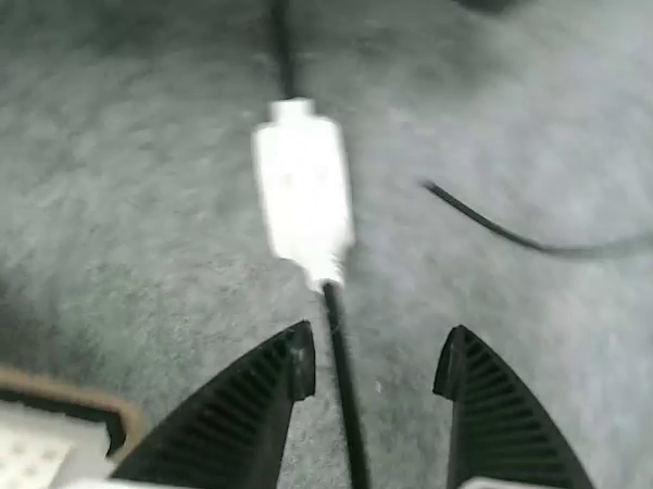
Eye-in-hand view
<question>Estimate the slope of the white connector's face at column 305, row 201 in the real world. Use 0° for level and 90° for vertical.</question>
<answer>2°</answer>
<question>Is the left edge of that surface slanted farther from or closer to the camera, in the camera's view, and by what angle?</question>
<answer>5° closer</answer>
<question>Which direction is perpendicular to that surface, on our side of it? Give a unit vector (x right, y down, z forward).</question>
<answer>(0.13, 0.19, -0.97)</answer>
